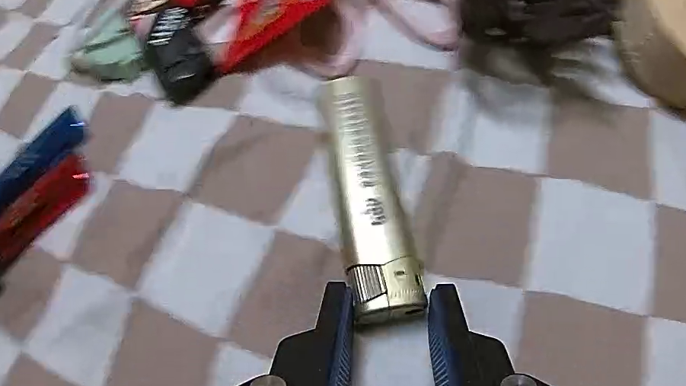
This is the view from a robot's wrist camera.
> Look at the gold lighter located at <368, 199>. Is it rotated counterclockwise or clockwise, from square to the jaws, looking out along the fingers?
Counterclockwise.
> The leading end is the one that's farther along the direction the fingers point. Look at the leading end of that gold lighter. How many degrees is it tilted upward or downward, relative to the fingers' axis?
45° upward.
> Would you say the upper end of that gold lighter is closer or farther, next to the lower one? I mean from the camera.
Farther.
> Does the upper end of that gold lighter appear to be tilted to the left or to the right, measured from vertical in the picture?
To the left.
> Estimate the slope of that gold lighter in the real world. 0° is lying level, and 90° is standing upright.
1°.
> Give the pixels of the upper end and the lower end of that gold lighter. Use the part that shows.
<344, 77> and <393, 320>
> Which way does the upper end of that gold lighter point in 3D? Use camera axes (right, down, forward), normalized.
(-0.15, -0.86, 0.48)
